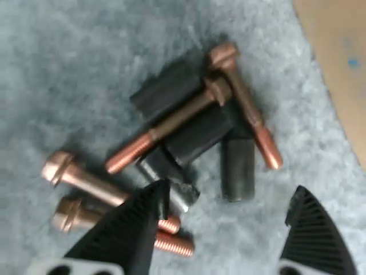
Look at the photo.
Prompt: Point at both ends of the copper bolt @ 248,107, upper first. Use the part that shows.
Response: 218,45 and 278,168

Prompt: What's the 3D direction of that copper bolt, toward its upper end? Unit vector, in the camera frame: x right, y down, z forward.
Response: (-0.48, -0.85, -0.21)

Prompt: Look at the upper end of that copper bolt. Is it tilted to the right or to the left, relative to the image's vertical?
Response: Left

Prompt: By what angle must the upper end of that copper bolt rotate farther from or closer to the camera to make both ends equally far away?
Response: Turn it 14° farther from the camera

